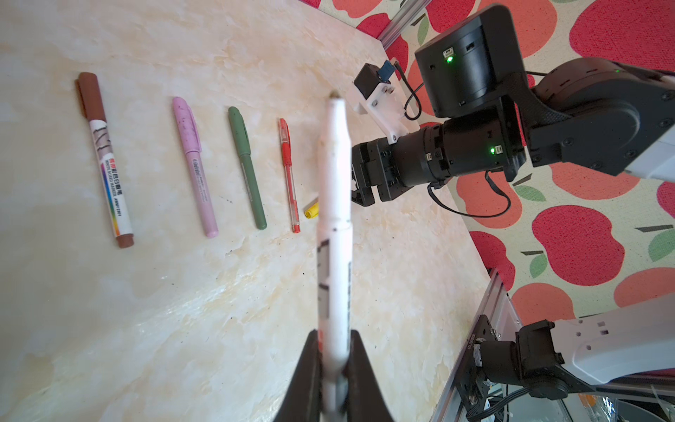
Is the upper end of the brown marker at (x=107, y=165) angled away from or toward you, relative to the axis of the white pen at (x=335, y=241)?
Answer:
away from me
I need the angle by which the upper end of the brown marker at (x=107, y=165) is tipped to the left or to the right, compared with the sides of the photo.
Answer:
14° to the left
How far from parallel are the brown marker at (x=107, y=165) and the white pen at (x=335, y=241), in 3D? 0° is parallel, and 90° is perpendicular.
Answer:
32°
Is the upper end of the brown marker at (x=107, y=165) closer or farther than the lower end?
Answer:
farther
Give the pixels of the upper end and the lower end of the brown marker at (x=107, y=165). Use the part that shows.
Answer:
(x=84, y=72) and (x=127, y=247)
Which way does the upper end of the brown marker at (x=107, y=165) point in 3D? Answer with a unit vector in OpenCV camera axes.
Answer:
[-0.38, -0.92, 0.12]
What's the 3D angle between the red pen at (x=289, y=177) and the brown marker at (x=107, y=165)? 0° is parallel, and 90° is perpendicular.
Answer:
14°
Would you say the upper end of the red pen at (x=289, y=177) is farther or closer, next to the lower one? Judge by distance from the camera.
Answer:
farther
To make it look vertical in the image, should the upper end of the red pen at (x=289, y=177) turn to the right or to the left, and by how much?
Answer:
turn it 7° to the right
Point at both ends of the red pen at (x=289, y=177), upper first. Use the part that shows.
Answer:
(x=282, y=118) and (x=296, y=233)
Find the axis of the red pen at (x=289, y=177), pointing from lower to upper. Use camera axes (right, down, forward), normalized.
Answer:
[-0.18, -0.95, 0.26]
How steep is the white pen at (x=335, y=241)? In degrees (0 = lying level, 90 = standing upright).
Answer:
32°
